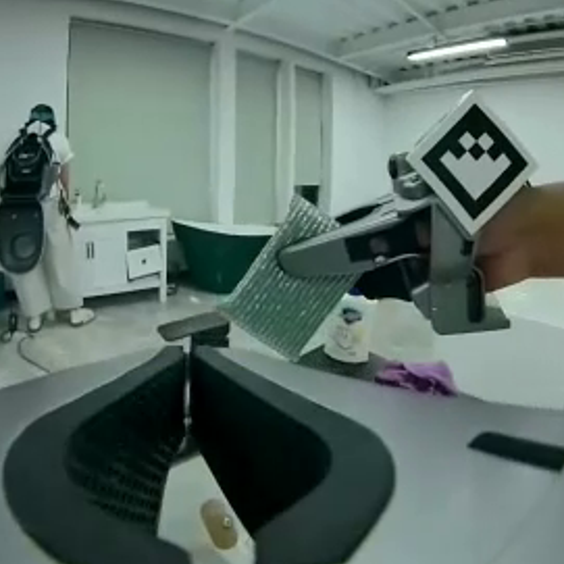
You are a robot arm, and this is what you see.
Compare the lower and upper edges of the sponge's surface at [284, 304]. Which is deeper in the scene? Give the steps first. Normal (right, down, forward): (0.00, 0.31, -0.95)
Result: the lower edge
